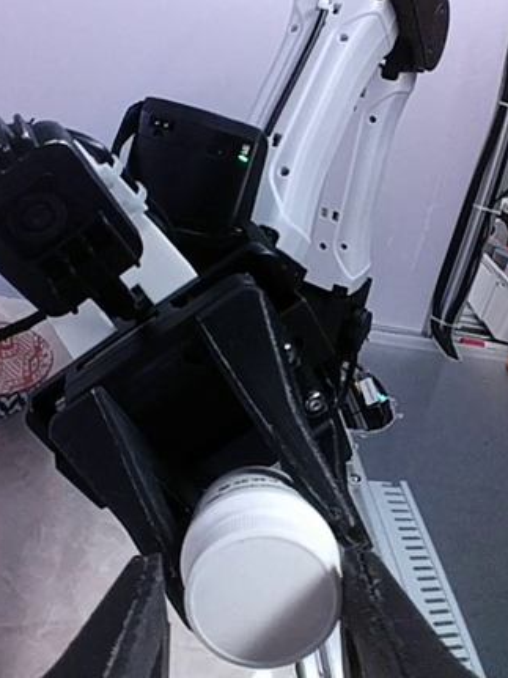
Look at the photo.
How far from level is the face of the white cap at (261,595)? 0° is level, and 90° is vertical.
56°

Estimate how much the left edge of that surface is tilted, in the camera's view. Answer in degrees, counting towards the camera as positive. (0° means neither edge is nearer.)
5

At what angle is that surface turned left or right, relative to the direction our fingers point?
right by 4°

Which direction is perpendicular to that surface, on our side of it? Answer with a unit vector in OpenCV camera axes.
x=0.06, y=-0.11, z=-0.99

